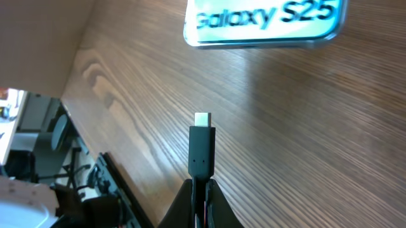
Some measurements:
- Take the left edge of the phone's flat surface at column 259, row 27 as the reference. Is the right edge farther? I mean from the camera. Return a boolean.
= False
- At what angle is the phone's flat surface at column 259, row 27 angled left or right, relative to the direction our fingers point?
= Left by 33°
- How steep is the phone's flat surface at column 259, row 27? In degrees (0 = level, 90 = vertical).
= 8°
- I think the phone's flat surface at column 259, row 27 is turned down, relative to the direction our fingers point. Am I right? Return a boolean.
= False
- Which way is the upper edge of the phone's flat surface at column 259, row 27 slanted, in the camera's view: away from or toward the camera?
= Away from the camera
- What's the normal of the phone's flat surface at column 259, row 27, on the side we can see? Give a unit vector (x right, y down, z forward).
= [-0.48, -0.09, -0.87]
